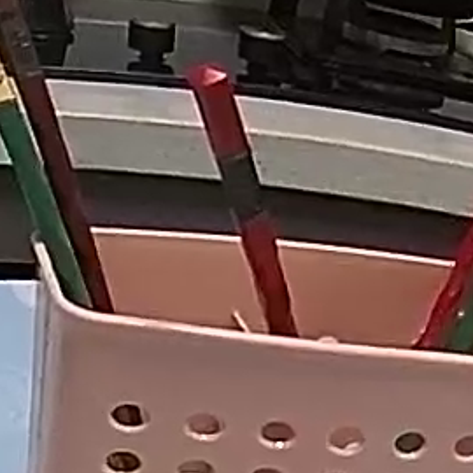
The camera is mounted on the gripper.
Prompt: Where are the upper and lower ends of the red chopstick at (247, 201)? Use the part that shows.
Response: (203, 65) and (284, 339)

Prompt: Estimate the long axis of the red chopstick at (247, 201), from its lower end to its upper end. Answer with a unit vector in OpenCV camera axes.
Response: [-0.20, -0.74, -0.64]

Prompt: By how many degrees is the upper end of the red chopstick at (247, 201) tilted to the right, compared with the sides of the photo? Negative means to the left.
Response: -17

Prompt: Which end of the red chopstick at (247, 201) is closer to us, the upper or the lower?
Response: Upper.

